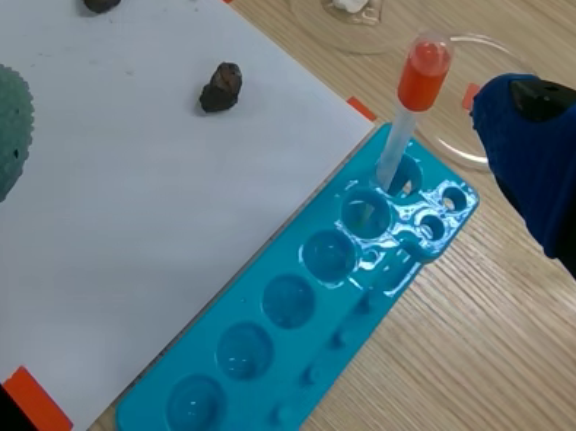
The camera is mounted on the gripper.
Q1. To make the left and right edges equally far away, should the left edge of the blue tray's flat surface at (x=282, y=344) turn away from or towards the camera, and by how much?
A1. Turn it away from the camera by 6°.

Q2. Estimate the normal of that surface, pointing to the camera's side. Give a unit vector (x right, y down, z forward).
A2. (0.12, -0.29, -0.95)

